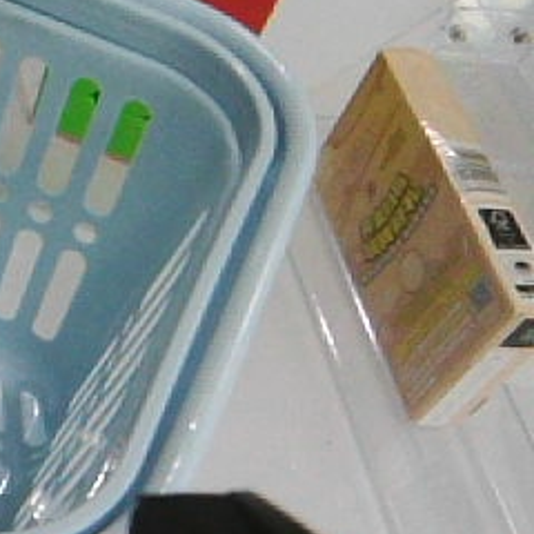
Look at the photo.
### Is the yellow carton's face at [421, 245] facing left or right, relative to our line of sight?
Left.

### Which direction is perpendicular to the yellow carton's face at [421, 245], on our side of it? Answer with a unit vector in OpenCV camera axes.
x=-0.89, y=-0.04, z=-0.45

